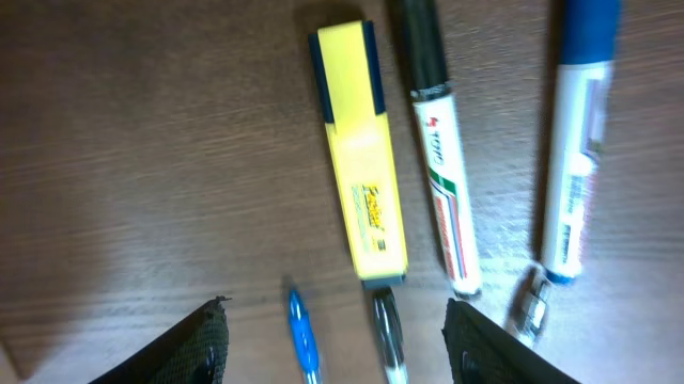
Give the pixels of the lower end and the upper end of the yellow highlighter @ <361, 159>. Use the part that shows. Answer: <384, 286> and <336, 25>
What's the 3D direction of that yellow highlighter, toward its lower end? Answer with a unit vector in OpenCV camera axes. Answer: (0.19, 0.89, 0.42)
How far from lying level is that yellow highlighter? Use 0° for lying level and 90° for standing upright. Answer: 1°
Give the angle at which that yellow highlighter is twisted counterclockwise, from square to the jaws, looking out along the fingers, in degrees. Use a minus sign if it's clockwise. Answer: 12
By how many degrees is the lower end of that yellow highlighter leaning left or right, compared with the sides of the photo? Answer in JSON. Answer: {"direction": "right", "degrees": 11}
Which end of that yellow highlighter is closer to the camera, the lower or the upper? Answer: the upper end
